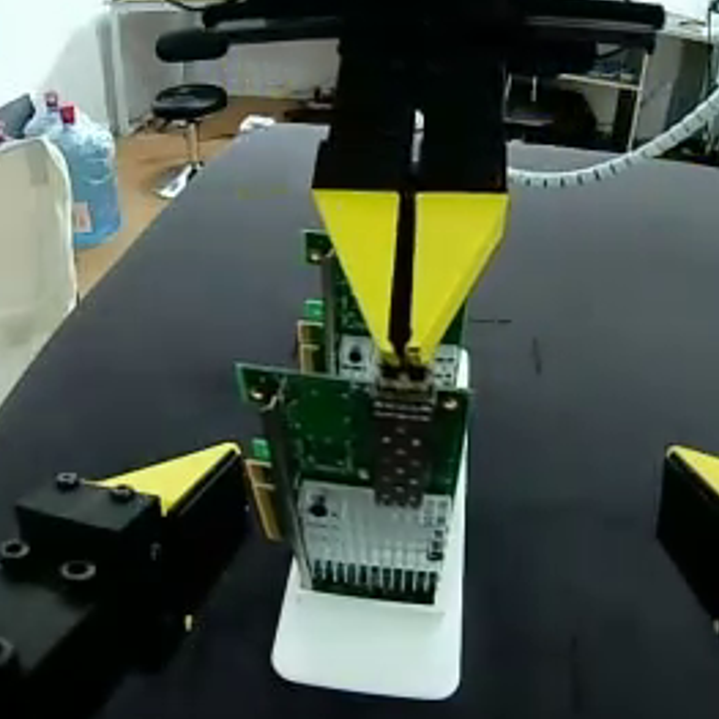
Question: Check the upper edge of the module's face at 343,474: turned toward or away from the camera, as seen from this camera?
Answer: Toward the camera

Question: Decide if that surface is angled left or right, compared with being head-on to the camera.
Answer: Left

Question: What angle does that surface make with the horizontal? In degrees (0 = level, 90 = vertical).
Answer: 84°

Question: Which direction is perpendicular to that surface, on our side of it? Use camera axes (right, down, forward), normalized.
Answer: (-0.17, 0.58, -0.79)

